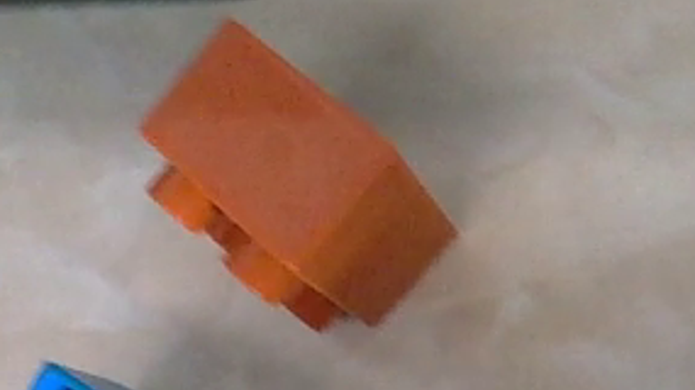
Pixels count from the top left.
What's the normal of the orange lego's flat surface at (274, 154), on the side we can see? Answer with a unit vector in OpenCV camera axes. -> [-0.33, -0.34, -0.88]
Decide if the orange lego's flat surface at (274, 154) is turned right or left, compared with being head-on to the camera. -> left
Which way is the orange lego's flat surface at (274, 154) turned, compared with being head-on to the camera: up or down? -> up
